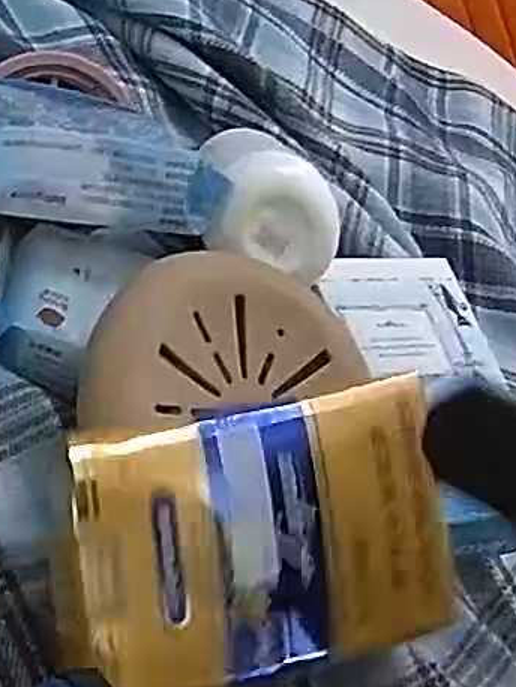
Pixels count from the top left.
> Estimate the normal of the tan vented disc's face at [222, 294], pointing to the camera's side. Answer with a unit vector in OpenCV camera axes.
[0.46, -0.36, -0.81]
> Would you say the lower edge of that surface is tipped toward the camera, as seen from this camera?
Yep.
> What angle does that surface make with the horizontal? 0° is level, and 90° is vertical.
22°.
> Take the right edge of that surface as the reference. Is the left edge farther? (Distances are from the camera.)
Nope.
